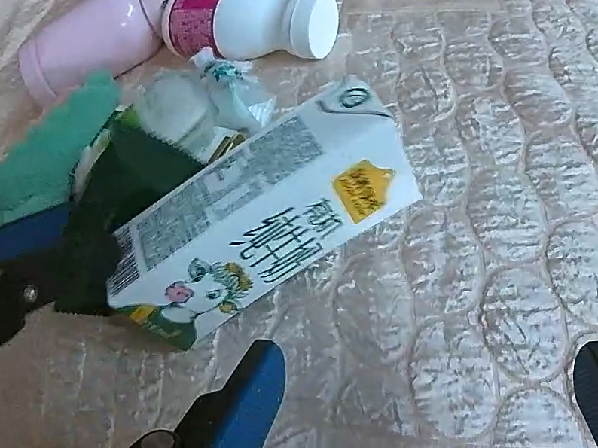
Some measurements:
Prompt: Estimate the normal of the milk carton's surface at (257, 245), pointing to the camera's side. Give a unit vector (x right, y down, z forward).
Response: (0.32, 0.61, -0.72)

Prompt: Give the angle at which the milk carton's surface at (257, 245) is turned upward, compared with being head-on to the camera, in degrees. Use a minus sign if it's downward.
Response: -42

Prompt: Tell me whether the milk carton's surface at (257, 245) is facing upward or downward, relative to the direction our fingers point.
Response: Down.

